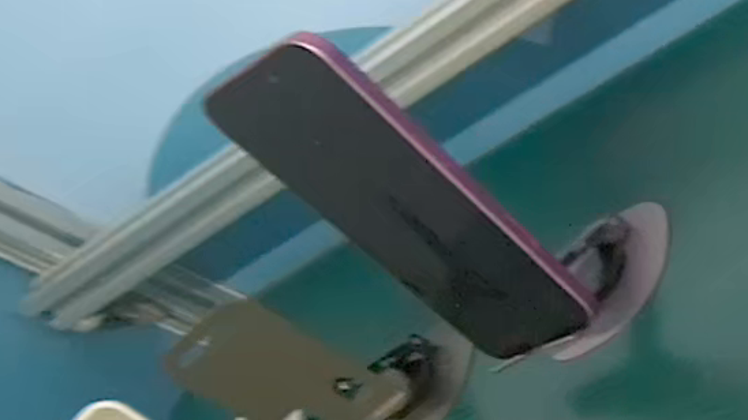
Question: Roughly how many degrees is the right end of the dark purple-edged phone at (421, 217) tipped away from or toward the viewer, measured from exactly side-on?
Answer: 9° away from the viewer

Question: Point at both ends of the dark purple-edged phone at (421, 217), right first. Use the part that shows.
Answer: (567, 345) and (248, 64)

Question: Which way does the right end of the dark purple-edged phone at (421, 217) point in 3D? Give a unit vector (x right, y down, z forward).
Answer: [0.70, 0.70, 0.13]

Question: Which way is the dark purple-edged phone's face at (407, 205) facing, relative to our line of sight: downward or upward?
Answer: downward

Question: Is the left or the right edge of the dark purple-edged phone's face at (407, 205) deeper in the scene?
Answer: the left edge

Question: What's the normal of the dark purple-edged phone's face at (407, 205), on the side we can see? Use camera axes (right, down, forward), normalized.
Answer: [-0.51, 0.62, -0.59]

